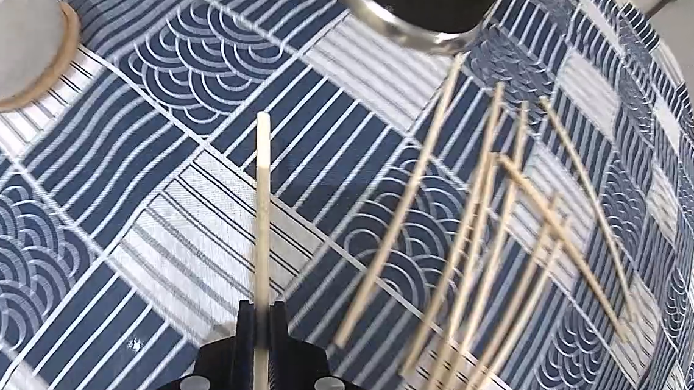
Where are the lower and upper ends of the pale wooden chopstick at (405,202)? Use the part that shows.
(336,346) and (459,53)

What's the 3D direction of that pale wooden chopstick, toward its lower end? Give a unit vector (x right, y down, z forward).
x=-0.42, y=0.83, z=-0.37

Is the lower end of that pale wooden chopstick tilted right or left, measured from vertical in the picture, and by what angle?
left by 23 degrees

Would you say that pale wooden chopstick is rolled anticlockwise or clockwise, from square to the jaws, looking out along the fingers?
clockwise

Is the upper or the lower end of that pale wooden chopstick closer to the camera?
lower

